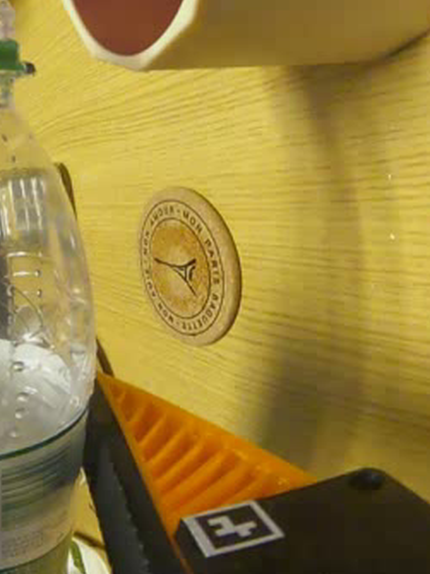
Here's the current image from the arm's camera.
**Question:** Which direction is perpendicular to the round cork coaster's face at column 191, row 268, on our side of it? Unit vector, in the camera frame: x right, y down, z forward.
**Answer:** x=-0.79, y=0.21, z=-0.57

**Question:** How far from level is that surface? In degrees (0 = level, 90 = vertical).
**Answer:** 2 degrees

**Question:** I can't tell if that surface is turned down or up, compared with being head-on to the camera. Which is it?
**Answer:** down

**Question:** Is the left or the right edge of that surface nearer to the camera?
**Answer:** right

